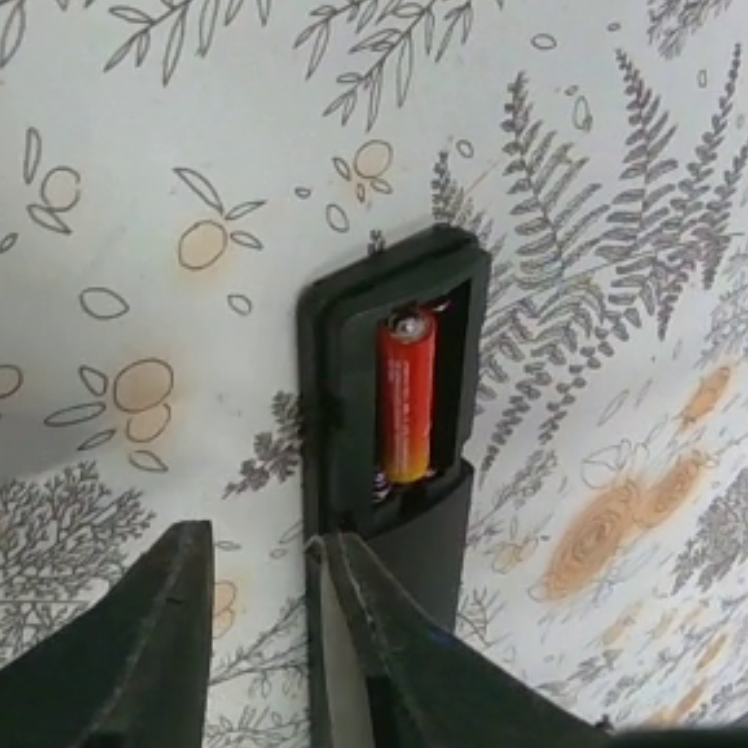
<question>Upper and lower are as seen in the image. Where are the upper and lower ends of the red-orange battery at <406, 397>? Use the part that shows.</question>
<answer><407, 308> and <405, 485></answer>
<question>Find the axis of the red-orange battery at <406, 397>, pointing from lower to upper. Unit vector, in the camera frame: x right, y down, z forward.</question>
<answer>[-0.01, -0.80, -0.59]</answer>
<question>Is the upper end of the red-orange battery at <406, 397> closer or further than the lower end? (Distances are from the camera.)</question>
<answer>Closer.</answer>
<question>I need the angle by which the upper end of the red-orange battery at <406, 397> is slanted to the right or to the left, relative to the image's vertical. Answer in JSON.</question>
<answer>{"direction": "right", "degrees": 1}</answer>
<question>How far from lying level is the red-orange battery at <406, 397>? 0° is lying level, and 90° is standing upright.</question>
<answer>3°.</answer>
